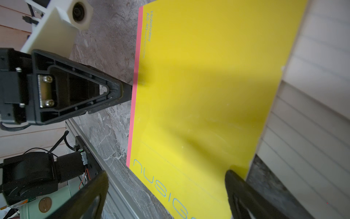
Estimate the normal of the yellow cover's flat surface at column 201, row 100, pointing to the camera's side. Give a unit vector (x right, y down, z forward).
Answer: [-0.61, 0.11, -0.78]
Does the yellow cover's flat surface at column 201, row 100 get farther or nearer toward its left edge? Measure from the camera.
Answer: farther
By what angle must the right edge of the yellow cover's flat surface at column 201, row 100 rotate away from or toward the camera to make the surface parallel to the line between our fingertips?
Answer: turn it 40° away from the camera
